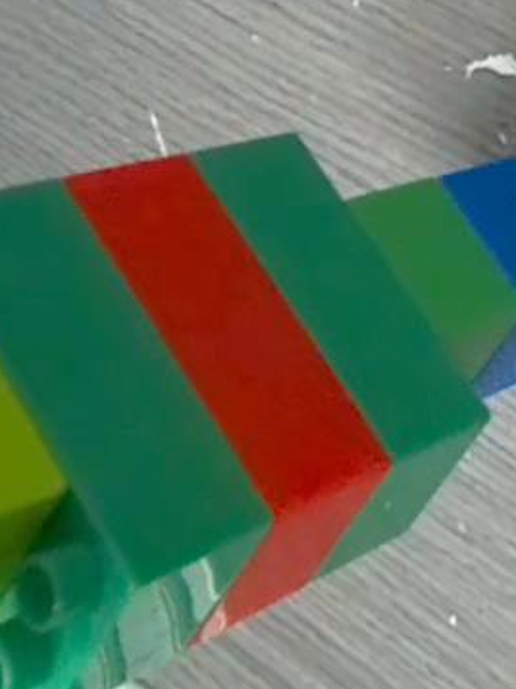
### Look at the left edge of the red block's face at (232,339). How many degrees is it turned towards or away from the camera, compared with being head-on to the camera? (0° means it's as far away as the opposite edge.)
21 degrees towards

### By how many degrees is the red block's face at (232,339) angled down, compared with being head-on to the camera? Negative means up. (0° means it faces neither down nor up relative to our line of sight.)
-35

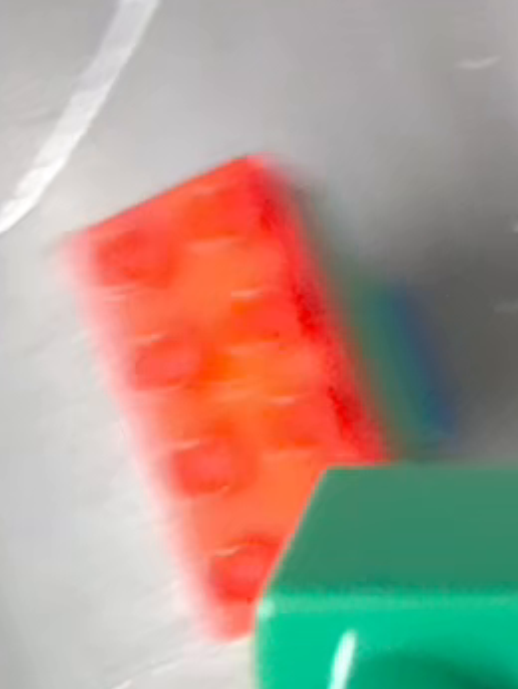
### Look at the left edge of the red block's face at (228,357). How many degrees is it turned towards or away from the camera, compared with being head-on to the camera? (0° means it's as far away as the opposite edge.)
17 degrees away

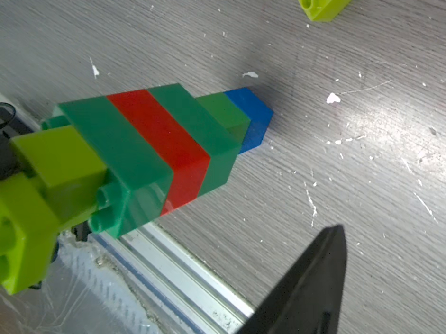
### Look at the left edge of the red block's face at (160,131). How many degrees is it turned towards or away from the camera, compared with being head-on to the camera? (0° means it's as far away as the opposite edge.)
14 degrees towards

